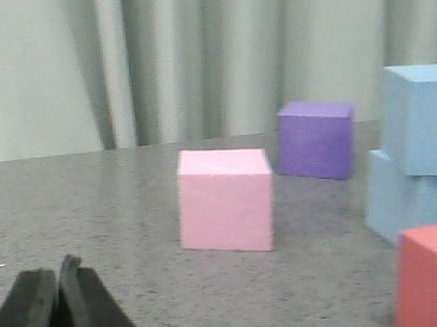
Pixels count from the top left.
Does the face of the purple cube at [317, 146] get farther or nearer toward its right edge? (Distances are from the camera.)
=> Nearer.
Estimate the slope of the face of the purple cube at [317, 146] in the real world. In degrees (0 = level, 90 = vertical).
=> 90 deg.
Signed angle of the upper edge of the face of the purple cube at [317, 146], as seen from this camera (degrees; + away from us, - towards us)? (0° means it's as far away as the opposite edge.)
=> -16
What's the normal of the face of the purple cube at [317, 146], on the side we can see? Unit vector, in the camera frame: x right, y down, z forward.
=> (-0.29, 0.30, -0.91)
